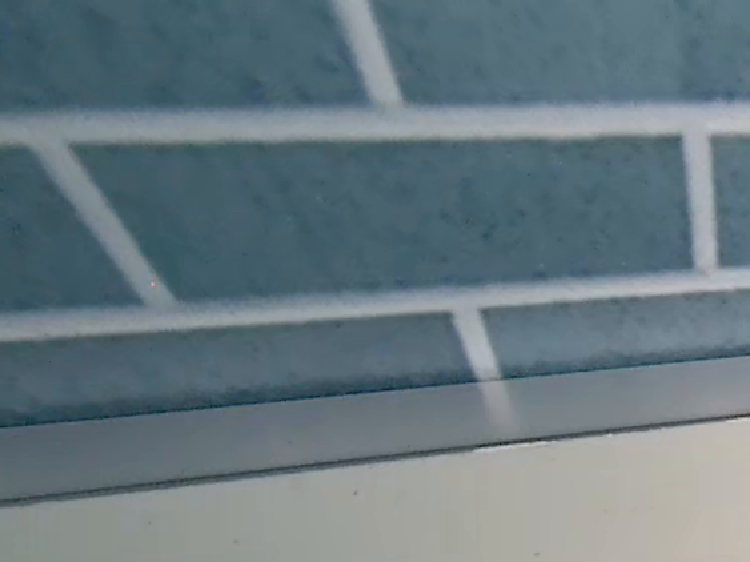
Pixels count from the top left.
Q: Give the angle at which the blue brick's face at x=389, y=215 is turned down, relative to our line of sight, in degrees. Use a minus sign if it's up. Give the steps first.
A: Normal (right, down, forward): x=0.04, y=0.68, z=-0.74
Result: 40
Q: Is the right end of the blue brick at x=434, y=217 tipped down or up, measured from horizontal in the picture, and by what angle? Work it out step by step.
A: Ends: right x=691, y=216; left x=114, y=220
Result: 0 deg
